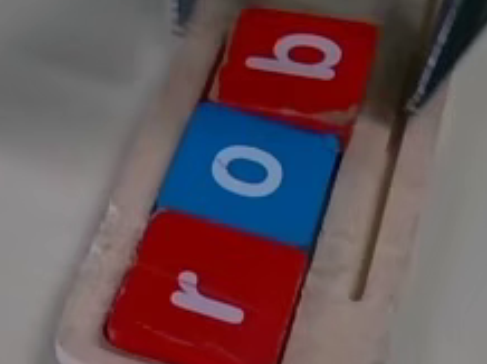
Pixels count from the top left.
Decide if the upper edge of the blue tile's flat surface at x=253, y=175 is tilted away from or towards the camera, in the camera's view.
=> away
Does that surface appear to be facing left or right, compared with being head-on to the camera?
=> right
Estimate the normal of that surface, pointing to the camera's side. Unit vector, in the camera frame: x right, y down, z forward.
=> (0.20, -0.67, -0.71)
